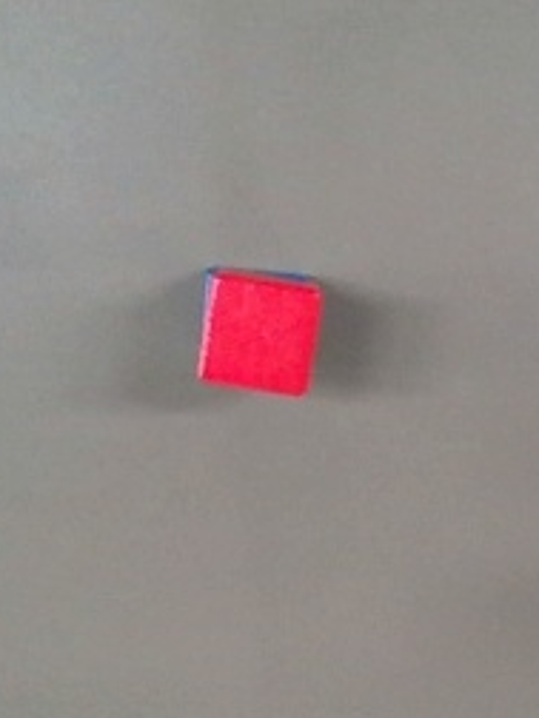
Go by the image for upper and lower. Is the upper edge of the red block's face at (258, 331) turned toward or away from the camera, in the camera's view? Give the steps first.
Normal (right, down, forward): (-0.11, 0.24, -0.96)
Result: Toward the camera.
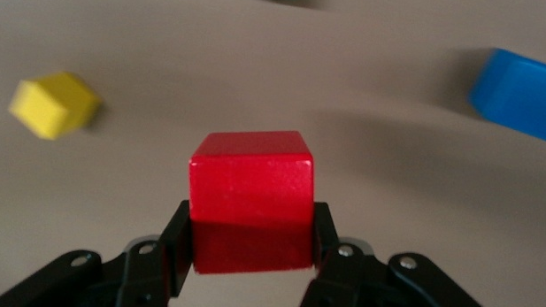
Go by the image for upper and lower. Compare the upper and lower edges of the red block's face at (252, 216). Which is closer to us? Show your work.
Normal (right, down, forward): (0.02, 0.25, -0.97)
Result: The upper edge.
